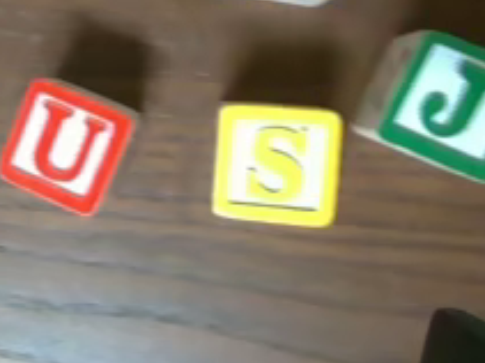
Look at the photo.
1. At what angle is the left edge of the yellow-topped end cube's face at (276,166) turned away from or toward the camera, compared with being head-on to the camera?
Toward by 5 degrees
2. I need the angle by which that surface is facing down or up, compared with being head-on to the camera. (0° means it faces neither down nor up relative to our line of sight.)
Down by 7 degrees
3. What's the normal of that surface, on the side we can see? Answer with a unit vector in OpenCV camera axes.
x=0.05, y=0.13, z=-0.99
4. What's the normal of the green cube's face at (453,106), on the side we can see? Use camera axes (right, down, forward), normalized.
x=0.04, y=0.13, z=-0.99
